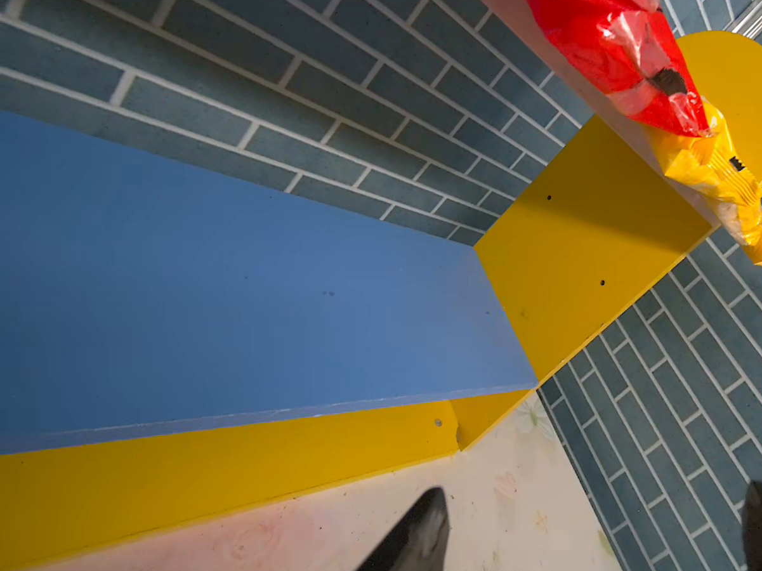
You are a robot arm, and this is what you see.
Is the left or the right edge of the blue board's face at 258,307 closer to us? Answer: The left edge
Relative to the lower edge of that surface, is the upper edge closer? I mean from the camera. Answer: No
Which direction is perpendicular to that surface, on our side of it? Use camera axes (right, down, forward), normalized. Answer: x=0.52, y=-0.60, z=-0.60
